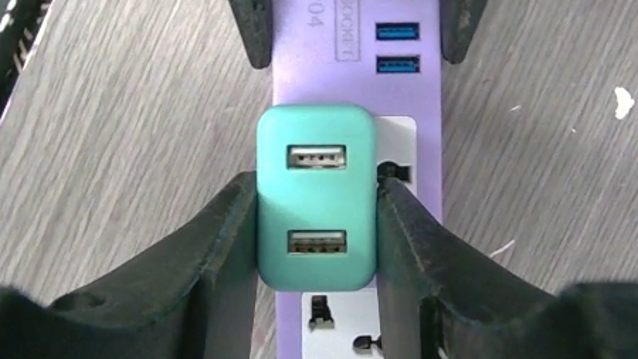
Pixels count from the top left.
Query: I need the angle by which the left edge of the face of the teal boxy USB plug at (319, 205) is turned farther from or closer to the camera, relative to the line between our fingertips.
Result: 1° closer to the camera
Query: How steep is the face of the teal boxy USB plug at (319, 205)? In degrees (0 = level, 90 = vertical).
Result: 5°
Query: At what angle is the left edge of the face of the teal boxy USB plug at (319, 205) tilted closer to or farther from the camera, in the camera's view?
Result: 1° closer to the camera
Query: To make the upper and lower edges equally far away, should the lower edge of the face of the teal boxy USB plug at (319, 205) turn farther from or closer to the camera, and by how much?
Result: turn it 8° closer to the camera
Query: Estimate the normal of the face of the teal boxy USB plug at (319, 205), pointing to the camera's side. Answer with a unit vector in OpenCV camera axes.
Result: [0.02, 0.09, -1.00]
